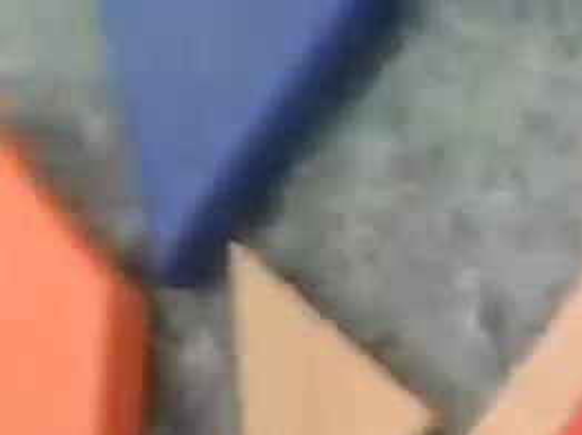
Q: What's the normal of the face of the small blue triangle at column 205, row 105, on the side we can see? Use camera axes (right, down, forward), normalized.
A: x=-0.31, y=-0.25, z=-0.92
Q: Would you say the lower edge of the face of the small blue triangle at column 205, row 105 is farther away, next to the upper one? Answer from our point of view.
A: no
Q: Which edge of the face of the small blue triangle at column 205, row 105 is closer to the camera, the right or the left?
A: right
